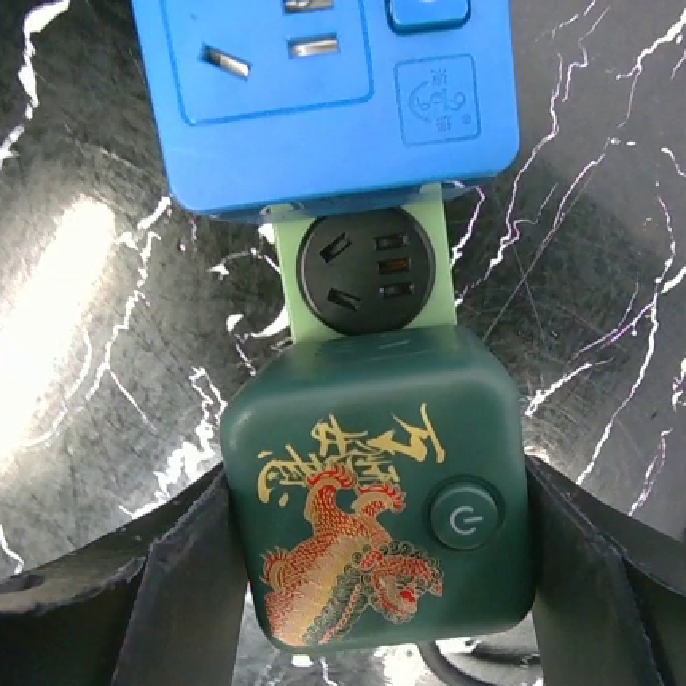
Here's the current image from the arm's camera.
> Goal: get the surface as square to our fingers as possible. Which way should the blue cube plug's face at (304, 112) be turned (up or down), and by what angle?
turn it down by 38°
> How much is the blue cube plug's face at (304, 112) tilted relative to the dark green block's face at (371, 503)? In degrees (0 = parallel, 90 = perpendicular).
6°
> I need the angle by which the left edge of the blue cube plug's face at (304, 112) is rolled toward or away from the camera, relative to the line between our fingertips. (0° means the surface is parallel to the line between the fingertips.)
toward by 2°
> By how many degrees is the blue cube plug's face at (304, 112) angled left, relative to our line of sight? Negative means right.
6
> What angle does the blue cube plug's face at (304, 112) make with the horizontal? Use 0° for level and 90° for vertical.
5°
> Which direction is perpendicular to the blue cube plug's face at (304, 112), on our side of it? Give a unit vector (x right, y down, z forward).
(-0.05, 0.14, -0.99)
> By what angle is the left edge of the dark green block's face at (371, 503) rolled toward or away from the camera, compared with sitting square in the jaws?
toward by 1°
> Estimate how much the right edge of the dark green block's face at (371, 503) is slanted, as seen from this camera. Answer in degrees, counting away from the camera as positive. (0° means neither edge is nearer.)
-1
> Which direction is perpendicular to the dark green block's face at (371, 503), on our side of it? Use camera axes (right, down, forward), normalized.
(-0.06, 0.04, -1.00)
